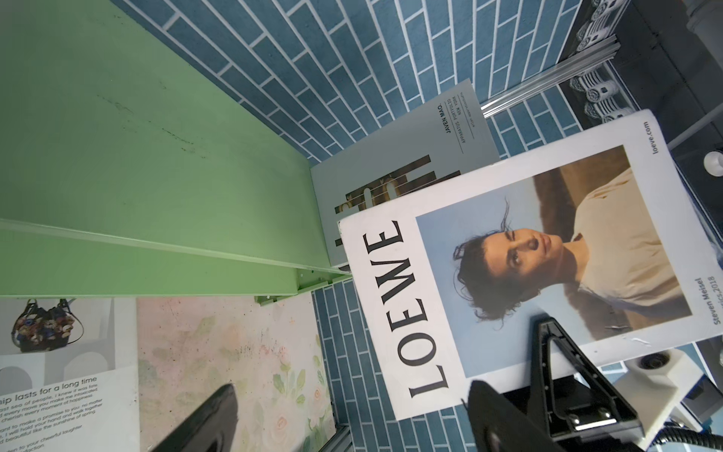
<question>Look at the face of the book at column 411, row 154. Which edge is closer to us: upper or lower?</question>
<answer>Lower.</answer>
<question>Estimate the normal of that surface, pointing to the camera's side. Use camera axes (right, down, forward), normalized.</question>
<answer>x=-0.30, y=-0.16, z=-0.94</answer>
